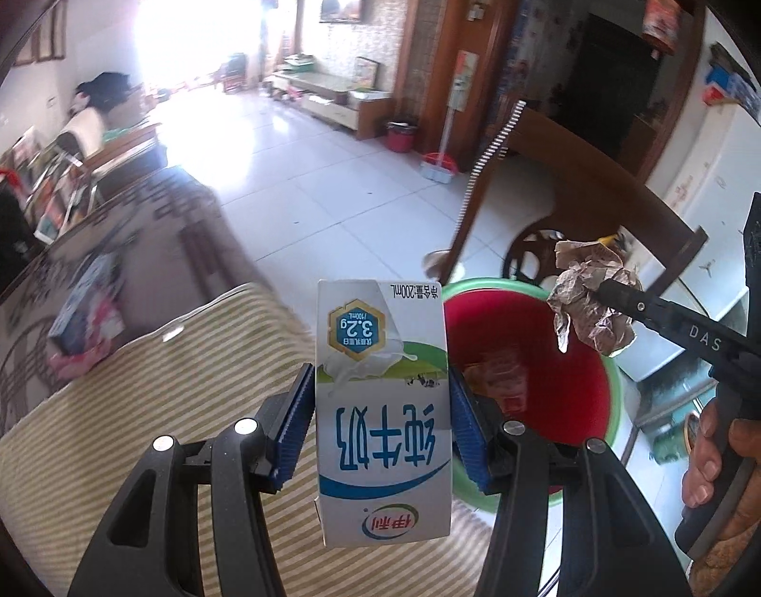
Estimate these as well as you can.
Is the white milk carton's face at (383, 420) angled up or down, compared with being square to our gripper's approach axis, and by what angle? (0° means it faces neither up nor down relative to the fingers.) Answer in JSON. {"direction": "up", "degrees": 35}
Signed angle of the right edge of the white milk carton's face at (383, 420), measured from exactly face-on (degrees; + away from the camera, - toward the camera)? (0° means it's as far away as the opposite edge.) 8
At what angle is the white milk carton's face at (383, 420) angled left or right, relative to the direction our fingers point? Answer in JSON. {"direction": "right", "degrees": 7}
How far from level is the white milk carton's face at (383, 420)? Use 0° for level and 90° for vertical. 17°
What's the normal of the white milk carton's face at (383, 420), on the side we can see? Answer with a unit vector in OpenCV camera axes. [0.12, -0.33, -0.94]
